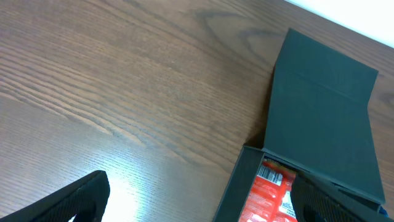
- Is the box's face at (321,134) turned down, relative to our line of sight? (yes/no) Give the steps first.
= Normal (right, down, forward): (0.29, -0.47, -0.83)
Result: No.
